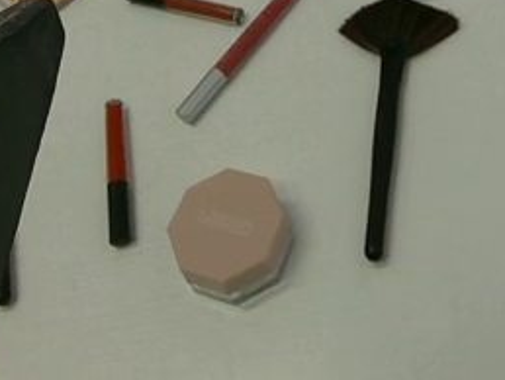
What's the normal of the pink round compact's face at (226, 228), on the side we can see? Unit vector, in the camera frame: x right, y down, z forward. x=-0.25, y=-0.43, z=-0.87
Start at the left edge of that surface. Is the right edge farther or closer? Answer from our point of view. Closer.
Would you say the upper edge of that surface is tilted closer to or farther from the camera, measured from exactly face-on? Farther from the camera.
